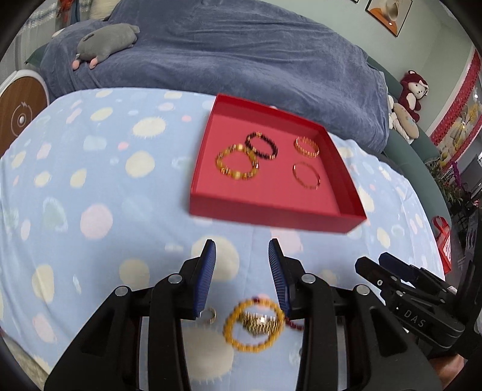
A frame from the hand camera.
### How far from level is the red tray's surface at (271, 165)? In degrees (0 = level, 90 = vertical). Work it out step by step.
Normal (right, down, forward): [0.27, -0.56, -0.78]
Up: [0.26, -0.57, -0.78]
Result: 1°

